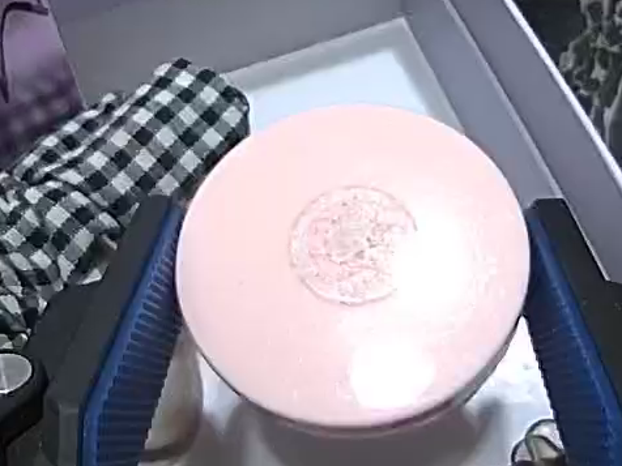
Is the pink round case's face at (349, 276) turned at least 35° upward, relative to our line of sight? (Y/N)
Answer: N
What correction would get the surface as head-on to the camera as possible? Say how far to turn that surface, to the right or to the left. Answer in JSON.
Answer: {"turn": "right", "degrees": 6}
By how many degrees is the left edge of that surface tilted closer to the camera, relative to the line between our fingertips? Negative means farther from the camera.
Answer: -5
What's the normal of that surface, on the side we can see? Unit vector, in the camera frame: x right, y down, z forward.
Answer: (-0.14, -0.37, -0.92)
